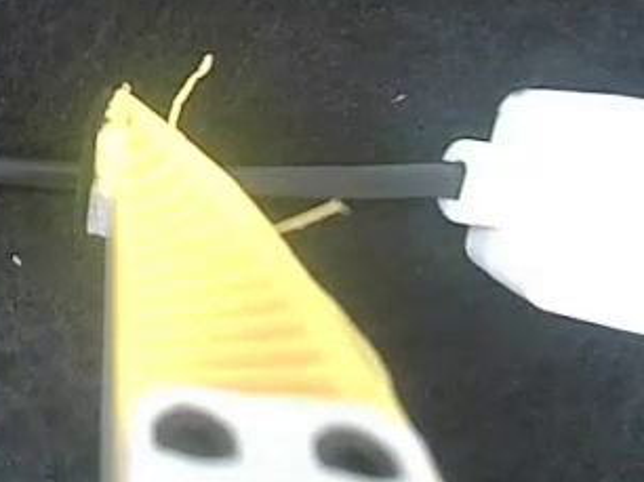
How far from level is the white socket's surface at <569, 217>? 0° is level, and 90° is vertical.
42°.
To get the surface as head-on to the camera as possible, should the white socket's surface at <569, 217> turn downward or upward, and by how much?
Turn it up by 7°.
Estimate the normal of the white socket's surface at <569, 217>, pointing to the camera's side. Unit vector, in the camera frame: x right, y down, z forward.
[-0.26, 0.14, -0.96]
